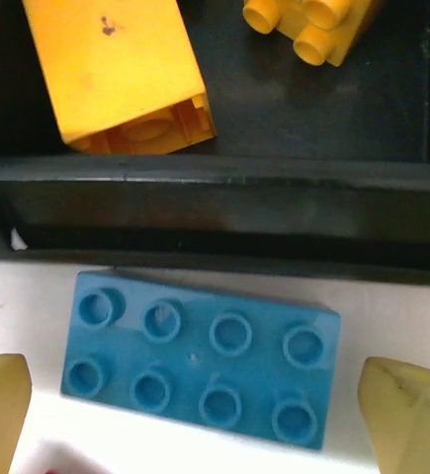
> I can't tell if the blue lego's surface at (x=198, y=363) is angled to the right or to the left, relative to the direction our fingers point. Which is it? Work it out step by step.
Normal (right, down, forward): [-0.10, -0.03, -0.99]
Fingers: [-0.05, -0.45, 0.89]
Result: left
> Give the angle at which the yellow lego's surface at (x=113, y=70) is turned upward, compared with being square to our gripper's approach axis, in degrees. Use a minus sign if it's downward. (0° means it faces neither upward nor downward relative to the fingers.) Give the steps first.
Normal (right, down, forward): [-0.06, -0.06, -1.00]
Fingers: [-0.05, -0.45, 0.89]
Result: 30
